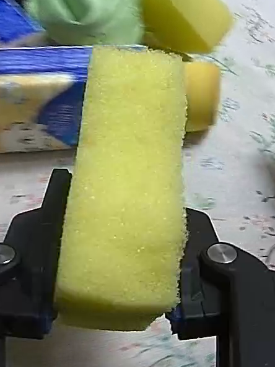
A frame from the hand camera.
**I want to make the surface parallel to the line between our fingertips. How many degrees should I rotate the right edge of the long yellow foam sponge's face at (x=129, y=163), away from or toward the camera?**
turn it toward the camera by 6 degrees

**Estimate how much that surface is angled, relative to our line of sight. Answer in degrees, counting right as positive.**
11

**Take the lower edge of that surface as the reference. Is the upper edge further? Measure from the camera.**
yes

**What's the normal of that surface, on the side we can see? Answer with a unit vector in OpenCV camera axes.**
x=0.19, y=-0.38, z=-0.90

